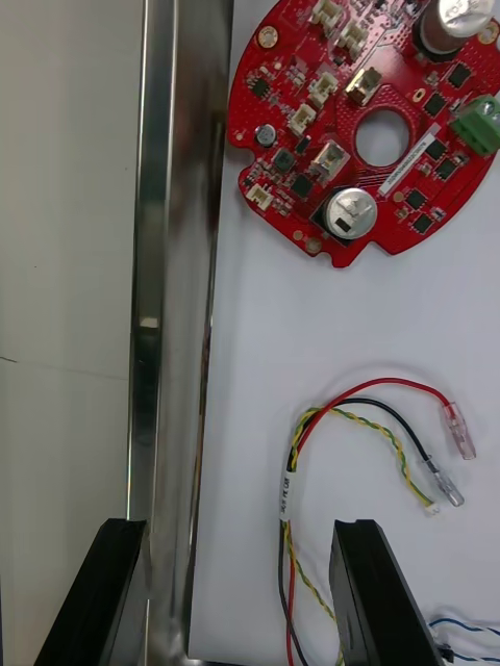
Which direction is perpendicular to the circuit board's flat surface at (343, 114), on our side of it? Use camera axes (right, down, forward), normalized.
(-0.04, 0.31, -0.95)

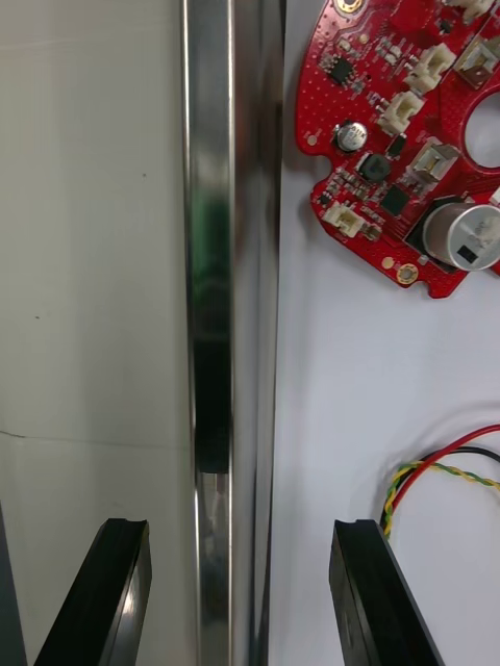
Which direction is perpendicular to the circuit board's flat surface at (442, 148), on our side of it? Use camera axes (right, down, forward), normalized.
(0.05, 0.37, -0.93)

